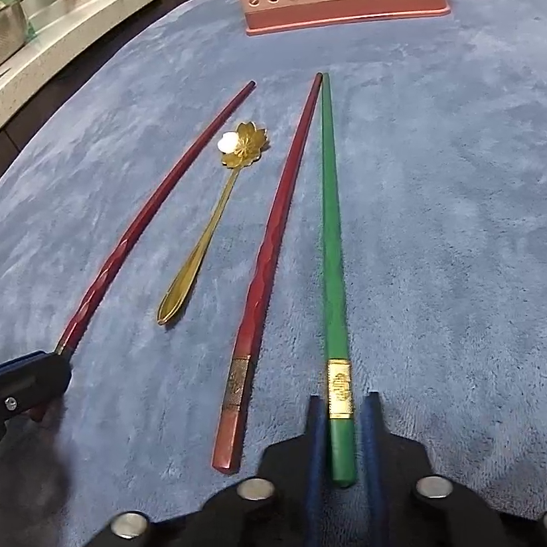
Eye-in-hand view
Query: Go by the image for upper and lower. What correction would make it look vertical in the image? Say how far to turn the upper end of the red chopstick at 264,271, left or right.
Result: turn it left by 14 degrees
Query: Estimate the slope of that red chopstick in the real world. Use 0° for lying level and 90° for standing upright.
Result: 2 degrees
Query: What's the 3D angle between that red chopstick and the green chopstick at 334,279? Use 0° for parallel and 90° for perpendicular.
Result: 8 degrees
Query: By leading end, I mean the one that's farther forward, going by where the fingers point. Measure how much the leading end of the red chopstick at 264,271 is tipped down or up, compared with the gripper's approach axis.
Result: up by 44 degrees
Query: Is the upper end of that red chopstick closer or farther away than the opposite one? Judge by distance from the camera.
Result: farther away
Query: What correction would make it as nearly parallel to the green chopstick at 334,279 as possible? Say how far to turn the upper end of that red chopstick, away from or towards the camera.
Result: turn it away from the camera by 3 degrees
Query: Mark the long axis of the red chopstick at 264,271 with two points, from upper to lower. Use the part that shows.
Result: 320,73 and 223,472
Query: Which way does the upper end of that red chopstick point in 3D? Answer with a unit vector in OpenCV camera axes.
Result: [0.18, -0.80, 0.57]
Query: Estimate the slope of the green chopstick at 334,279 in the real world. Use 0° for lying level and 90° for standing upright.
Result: 1 degree
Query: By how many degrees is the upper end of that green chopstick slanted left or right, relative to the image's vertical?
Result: left by 3 degrees
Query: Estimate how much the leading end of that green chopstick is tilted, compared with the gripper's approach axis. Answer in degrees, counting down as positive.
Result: -43
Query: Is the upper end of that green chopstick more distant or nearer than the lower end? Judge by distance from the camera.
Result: more distant
